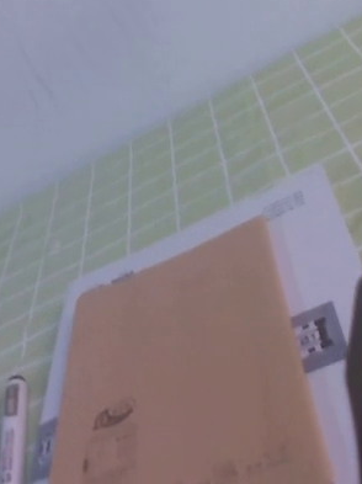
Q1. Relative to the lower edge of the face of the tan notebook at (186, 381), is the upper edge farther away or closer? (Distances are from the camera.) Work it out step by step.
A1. Normal (right, down, forward): (-0.47, -0.74, -0.48)
Result: Farther away

